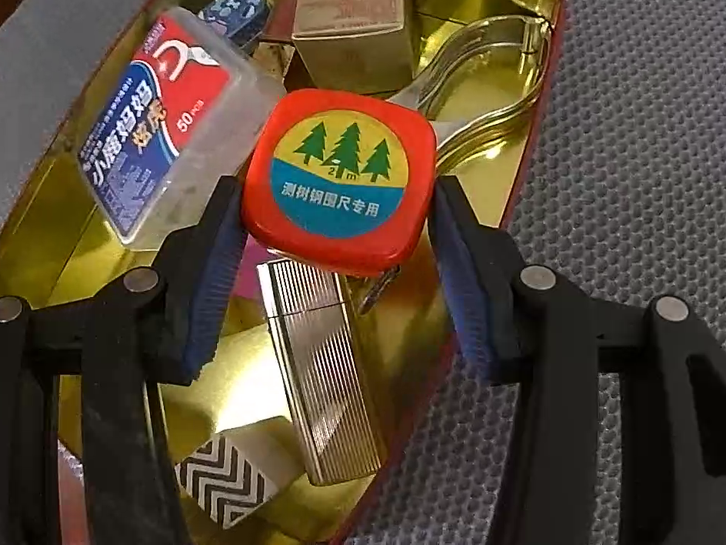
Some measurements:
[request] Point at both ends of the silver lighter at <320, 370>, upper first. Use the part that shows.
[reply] <295, 255> and <349, 481>
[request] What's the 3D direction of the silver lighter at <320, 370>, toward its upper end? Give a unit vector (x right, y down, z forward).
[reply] [-0.23, -0.97, 0.03]
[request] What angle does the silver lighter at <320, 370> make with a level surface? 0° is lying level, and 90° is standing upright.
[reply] 7 degrees
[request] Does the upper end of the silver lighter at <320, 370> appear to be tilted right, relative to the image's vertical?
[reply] no
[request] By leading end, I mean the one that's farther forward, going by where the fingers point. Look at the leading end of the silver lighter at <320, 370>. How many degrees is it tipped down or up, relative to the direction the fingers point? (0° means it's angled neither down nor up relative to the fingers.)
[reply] up by 47 degrees
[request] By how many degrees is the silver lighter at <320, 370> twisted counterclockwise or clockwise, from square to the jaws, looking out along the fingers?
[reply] counterclockwise by 17 degrees
